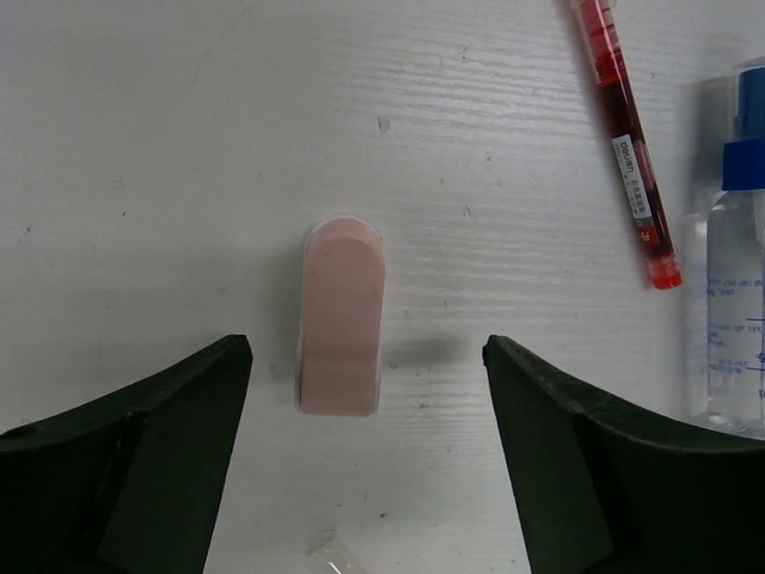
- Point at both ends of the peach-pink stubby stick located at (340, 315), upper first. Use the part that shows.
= (347, 218) and (332, 415)
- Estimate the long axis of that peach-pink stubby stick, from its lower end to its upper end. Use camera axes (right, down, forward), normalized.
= [0.10, -0.94, -0.33]
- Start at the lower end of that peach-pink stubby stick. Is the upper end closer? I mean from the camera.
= Yes
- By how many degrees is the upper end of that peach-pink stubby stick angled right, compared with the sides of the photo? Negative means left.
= 5
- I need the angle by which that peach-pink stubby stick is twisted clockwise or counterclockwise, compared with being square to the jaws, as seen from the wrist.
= Clockwise by 8 deg
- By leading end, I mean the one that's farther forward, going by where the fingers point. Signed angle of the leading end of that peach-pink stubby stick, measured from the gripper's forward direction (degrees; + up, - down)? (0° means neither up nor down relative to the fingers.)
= 59
